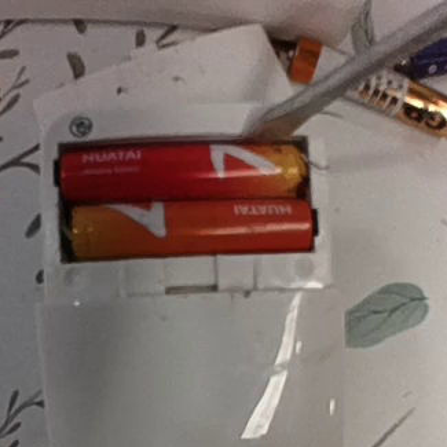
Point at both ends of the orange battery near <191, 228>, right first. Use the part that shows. <313, 225> and <70, 235>
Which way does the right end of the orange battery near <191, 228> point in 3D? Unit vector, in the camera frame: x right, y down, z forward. (0.99, -0.03, 0.13)
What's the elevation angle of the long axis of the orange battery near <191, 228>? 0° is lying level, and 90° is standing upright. 5 degrees.
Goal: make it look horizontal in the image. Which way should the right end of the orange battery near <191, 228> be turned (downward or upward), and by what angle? Turn it 2 degrees down.
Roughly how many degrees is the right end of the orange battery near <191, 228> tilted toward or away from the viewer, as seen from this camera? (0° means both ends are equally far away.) 4 degrees away.
